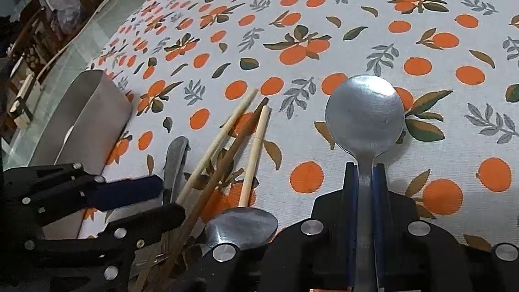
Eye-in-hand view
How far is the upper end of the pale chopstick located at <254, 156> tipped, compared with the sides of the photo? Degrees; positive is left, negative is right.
-14
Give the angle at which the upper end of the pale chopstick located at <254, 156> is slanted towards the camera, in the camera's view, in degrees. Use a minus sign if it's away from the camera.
-28
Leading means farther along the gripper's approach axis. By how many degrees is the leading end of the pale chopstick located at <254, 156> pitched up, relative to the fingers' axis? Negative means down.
35
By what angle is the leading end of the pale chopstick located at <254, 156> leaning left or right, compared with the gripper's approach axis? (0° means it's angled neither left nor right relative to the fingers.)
Right by 1°.
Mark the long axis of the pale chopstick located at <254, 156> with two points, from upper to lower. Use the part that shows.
<267, 106> and <242, 207>
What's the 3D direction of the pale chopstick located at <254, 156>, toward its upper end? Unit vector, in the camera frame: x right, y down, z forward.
x=0.23, y=-0.85, z=0.48
